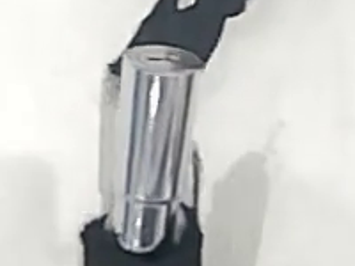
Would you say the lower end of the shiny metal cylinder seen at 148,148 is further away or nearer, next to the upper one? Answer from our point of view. further away
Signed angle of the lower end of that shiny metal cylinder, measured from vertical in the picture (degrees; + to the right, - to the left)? -4
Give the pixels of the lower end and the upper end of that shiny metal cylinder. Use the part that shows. 140,253 and 156,45
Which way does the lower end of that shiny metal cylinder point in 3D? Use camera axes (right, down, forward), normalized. [-0.08, 0.99, 0.14]
